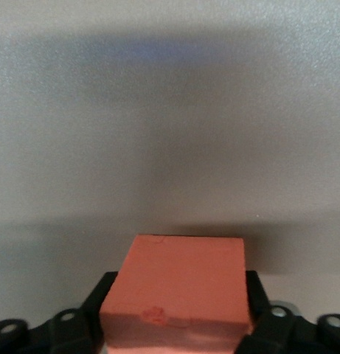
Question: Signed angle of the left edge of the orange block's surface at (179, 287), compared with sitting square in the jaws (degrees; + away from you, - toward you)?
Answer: -1

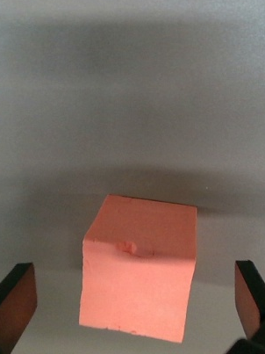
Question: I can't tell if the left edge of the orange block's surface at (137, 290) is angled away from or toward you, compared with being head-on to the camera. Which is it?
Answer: Away from me

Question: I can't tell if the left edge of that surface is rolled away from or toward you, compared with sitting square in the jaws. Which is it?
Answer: Away from me

